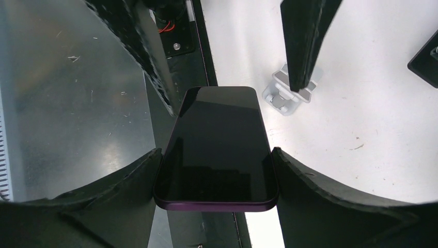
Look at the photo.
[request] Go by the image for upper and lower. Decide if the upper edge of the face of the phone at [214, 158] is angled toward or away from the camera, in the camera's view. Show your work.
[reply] Normal (right, down, forward): (-0.02, -0.83, -0.55)
Result: away
